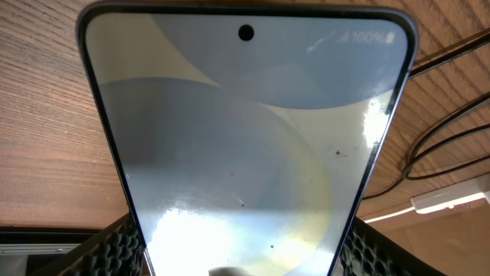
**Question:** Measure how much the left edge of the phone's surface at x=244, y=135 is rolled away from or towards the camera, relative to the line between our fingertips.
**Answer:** 1° away

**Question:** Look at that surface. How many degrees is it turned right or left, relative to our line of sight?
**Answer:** 1° left

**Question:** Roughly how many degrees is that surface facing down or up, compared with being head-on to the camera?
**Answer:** 30° down

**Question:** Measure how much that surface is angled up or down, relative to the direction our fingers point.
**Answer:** 4° down

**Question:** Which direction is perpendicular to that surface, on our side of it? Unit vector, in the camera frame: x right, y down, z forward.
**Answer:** [-0.02, 0.51, -0.86]

